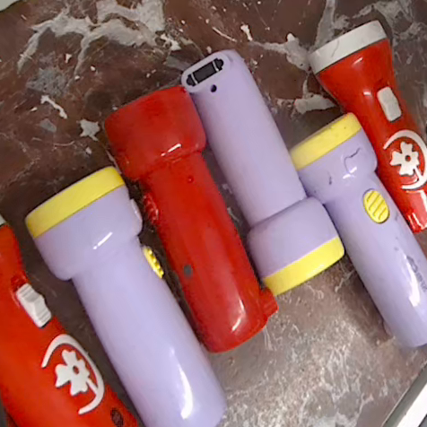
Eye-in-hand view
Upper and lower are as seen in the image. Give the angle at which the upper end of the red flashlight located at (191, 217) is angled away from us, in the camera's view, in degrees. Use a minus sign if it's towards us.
-4

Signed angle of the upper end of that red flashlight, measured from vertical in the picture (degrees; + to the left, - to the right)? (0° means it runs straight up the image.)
24

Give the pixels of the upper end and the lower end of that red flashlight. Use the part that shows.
(138, 99) and (246, 340)

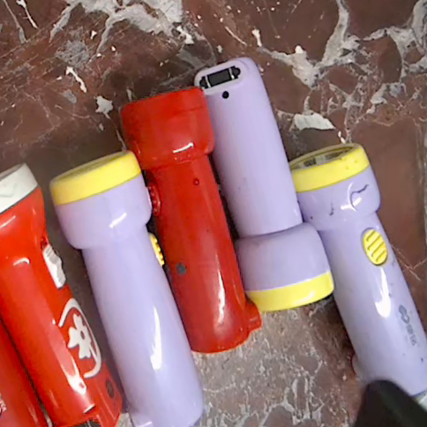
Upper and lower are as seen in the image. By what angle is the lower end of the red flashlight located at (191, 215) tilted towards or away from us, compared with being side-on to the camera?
12 degrees away from us

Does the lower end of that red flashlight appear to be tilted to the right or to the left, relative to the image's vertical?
to the right

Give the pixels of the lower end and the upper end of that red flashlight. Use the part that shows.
(224, 350) and (161, 93)

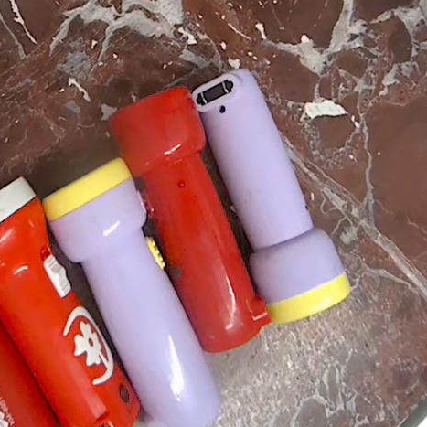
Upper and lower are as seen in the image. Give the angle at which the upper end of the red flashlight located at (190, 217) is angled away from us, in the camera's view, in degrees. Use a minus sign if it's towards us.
-8

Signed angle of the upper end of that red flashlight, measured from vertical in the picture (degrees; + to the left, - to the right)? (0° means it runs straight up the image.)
19

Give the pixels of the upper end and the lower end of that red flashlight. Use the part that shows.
(150, 97) and (234, 348)

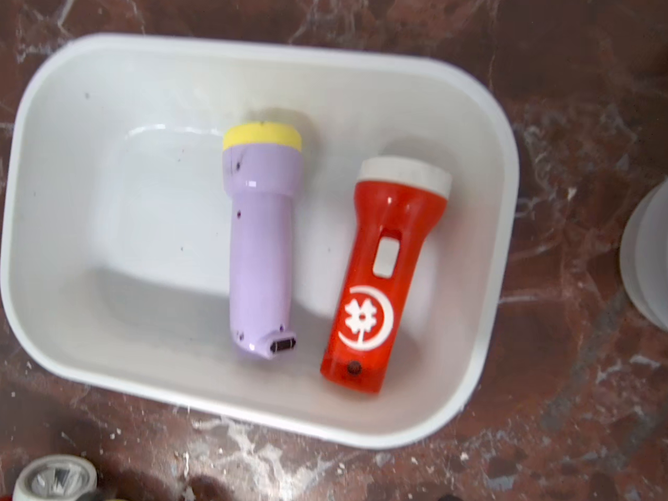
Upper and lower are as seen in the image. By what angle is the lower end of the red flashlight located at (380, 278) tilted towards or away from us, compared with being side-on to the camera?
5 degrees away from us

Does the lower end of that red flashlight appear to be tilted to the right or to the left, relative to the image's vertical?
to the left

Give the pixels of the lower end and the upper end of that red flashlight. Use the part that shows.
(350, 388) and (412, 159)

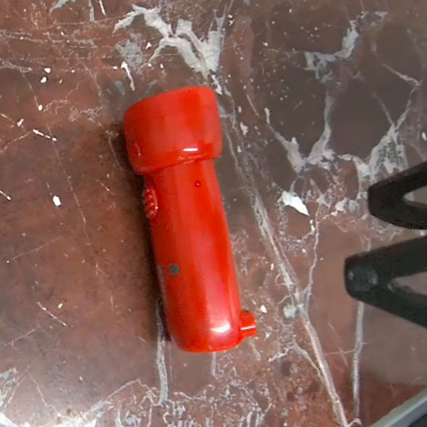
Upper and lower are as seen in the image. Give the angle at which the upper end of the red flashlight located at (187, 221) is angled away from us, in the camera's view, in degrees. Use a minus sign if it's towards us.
-4

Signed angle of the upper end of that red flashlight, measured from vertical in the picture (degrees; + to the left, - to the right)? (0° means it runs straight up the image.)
9

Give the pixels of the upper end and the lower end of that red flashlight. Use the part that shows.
(167, 91) and (207, 352)

